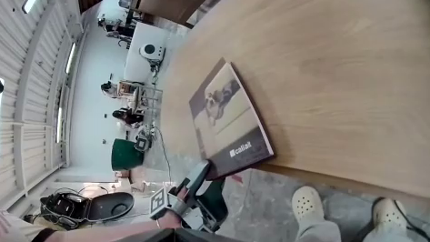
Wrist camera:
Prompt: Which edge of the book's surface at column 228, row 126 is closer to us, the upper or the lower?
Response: the lower edge

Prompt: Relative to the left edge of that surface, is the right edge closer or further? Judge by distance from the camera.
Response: closer

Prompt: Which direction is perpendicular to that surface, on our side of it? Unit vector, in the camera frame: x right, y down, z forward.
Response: x=-0.74, y=-0.15, z=-0.66

